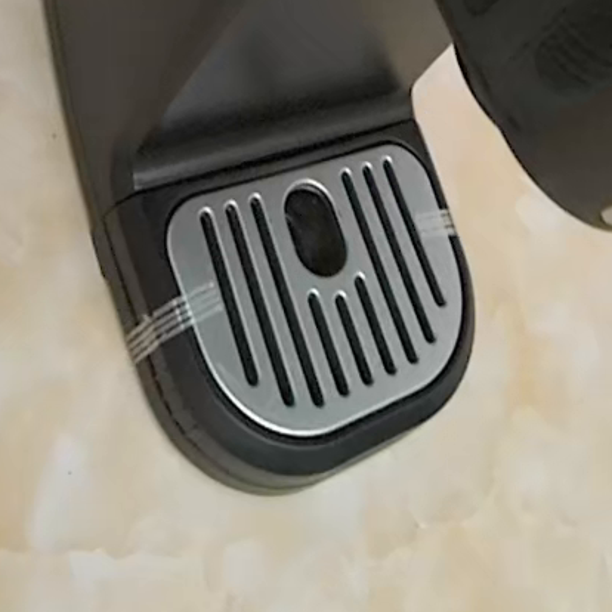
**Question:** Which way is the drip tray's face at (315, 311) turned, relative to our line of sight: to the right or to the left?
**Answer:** Right.

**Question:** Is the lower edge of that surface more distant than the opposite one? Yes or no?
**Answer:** No.

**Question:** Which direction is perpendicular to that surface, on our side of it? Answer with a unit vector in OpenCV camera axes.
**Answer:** x=0.45, y=-0.28, z=-0.85

